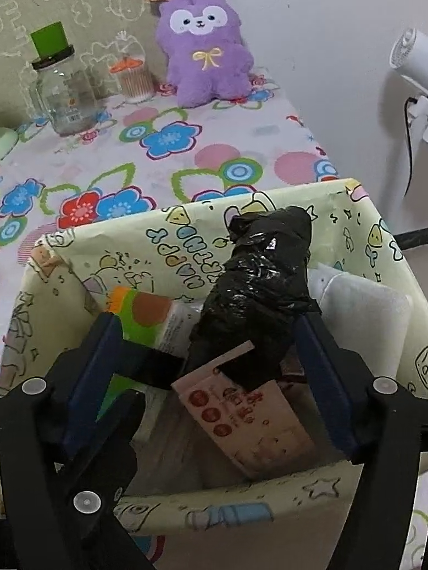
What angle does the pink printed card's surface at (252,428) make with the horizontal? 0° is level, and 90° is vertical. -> 51 deg
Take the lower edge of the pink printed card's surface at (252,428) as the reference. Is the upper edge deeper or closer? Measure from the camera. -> Closer
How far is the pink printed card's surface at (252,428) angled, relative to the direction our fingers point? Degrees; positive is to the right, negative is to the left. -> 1
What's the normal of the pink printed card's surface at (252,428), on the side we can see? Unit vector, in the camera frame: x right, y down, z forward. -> (0.04, 0.26, -0.96)
